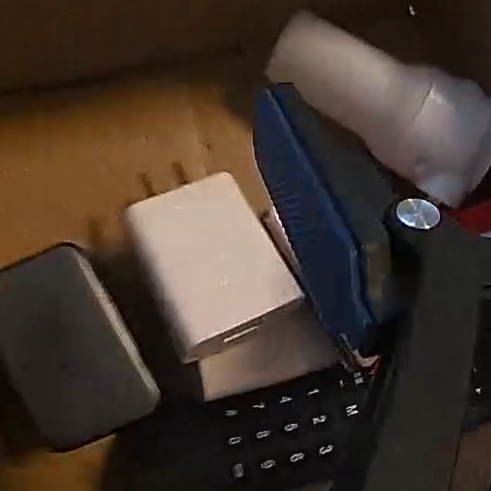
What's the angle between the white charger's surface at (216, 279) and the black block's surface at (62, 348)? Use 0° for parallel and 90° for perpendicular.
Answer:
14°
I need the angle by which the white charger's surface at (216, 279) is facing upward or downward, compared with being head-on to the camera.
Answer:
18° up
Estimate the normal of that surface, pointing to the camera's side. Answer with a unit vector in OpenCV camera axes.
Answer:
(0.10, -0.36, -0.93)
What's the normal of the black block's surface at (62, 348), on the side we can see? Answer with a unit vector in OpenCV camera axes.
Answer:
(0.14, -0.12, -0.98)
